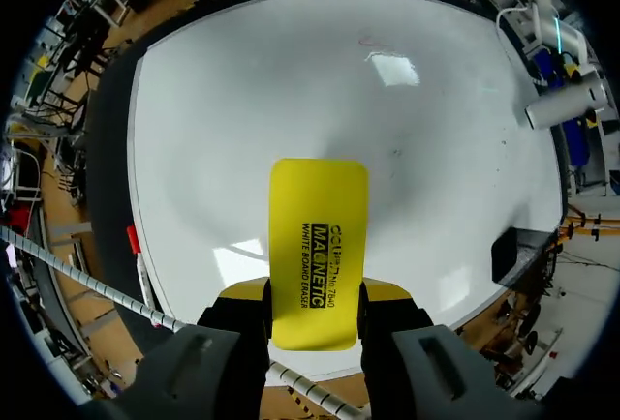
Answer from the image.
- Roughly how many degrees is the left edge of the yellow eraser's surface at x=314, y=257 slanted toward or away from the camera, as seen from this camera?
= 1 degree toward the camera
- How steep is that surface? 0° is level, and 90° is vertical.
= 2 degrees
